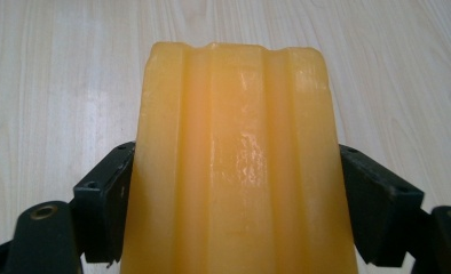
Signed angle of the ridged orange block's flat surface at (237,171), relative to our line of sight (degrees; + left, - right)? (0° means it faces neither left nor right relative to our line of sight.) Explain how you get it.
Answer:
Normal (right, down, forward): [0.07, -0.28, -0.96]
Result: -7
